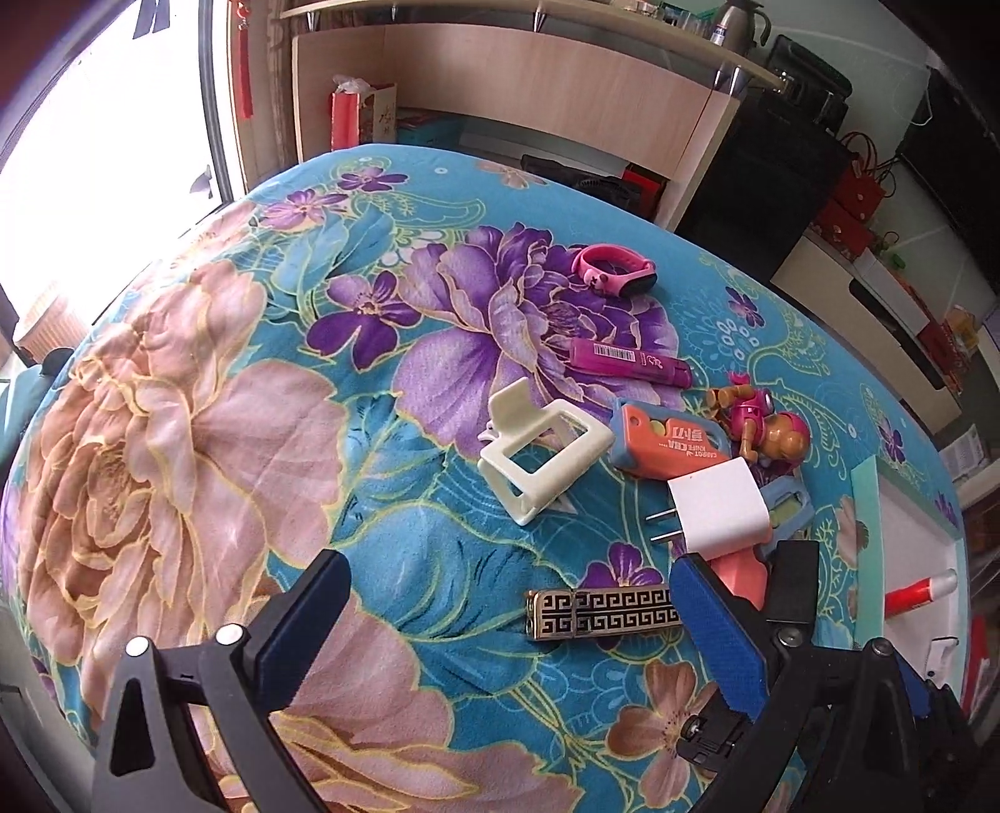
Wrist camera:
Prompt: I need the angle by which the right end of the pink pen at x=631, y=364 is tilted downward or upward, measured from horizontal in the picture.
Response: downward by 11 degrees

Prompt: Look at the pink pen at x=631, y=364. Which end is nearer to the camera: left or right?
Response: the left end

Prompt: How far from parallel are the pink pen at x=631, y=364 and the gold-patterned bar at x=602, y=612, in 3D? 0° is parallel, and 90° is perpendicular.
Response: 4 degrees

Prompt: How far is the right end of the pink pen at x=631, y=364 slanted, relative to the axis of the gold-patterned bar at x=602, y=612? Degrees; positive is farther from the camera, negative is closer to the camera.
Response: -4

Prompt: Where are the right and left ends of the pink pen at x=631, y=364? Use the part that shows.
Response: x=693, y=377 and x=569, y=353

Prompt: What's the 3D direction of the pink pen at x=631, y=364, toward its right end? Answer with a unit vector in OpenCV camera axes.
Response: x=0.99, y=0.11, z=0.08

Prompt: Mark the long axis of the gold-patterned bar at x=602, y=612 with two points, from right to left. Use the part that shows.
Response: x=679, y=604 and x=525, y=616

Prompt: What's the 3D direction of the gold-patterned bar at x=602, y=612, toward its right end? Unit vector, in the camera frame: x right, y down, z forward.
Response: x=0.98, y=0.10, z=0.15

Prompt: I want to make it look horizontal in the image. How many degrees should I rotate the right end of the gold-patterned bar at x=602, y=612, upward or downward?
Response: turn it downward by 4 degrees

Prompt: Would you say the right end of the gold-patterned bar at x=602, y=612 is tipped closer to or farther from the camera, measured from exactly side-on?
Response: farther from the camera

